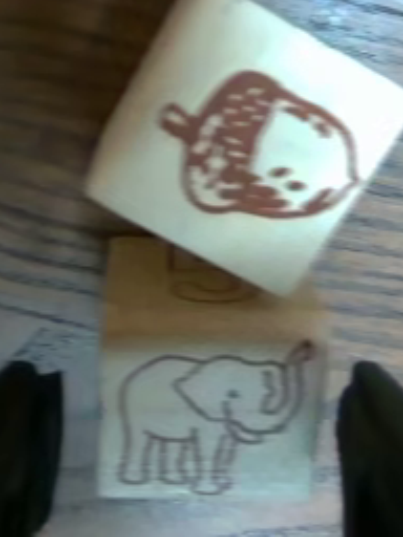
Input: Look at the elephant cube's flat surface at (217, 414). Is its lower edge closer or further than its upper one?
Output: further
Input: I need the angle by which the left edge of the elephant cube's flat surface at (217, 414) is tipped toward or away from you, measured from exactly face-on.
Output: 4 deg toward
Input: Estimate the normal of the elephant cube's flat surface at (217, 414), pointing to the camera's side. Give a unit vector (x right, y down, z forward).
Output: (0.04, 0.41, -0.91)
